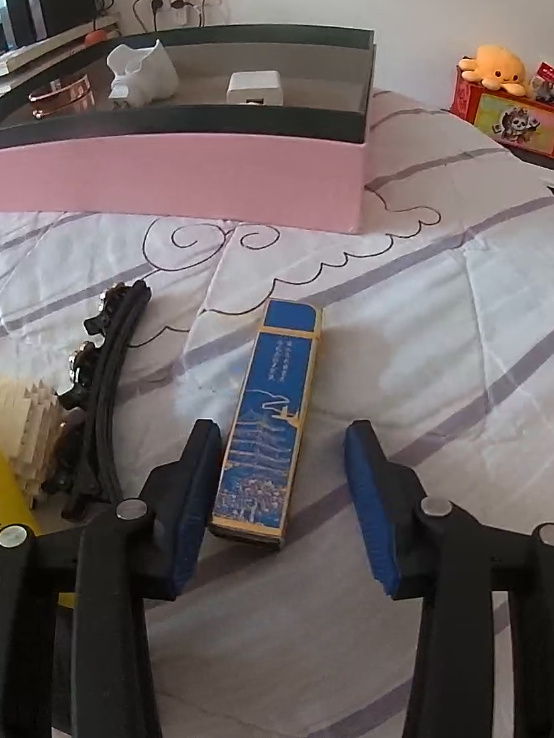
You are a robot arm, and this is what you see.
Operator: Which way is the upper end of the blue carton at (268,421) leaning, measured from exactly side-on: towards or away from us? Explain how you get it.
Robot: Ends: upper (294,301); lower (243,540)
Axis, lower to upper (right, down, forward): (0.18, -0.84, 0.51)
Result: away from us
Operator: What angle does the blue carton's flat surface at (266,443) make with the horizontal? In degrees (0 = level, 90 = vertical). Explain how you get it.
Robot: Normal (right, down, forward): (0.00, -0.51, -0.86)
Up: (-0.03, -0.55, -0.84)
Result: 3°
